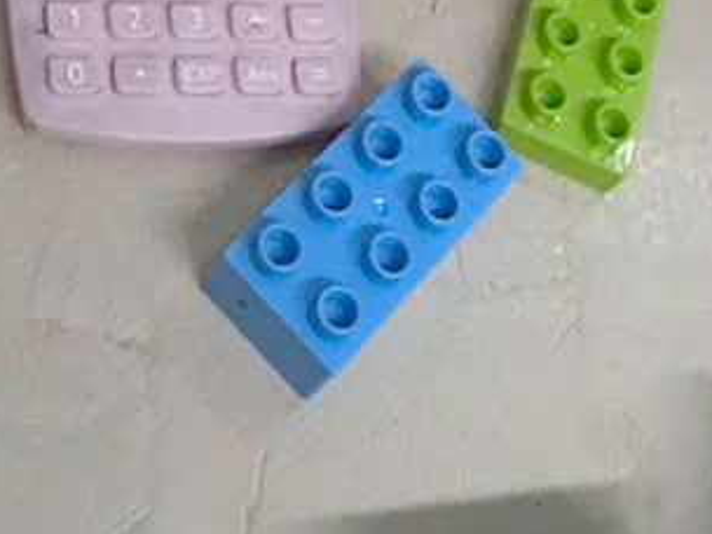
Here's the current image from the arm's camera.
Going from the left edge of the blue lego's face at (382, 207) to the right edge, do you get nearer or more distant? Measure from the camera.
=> more distant
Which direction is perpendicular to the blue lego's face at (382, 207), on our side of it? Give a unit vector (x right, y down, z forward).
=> x=0.32, y=-0.32, z=-0.89
